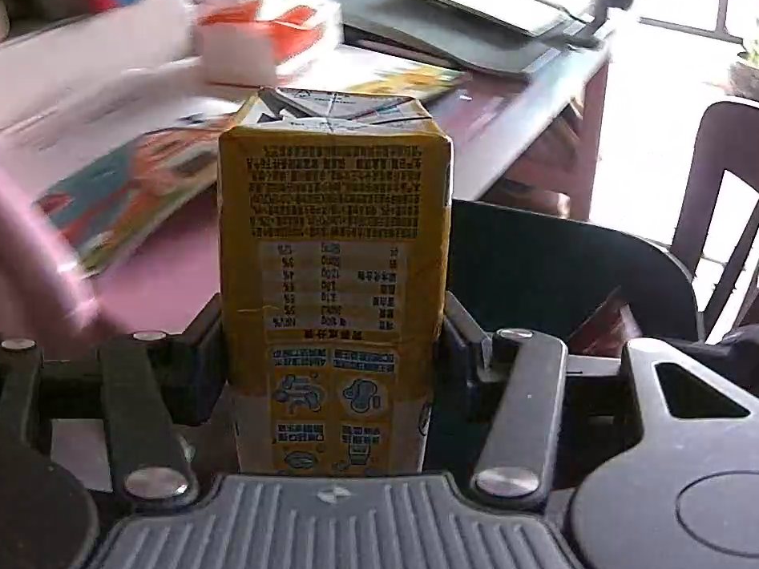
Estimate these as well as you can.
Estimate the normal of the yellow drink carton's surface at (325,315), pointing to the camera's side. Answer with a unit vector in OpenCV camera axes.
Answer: x=0.08, y=0.43, z=-0.90
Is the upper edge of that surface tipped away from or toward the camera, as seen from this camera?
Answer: toward
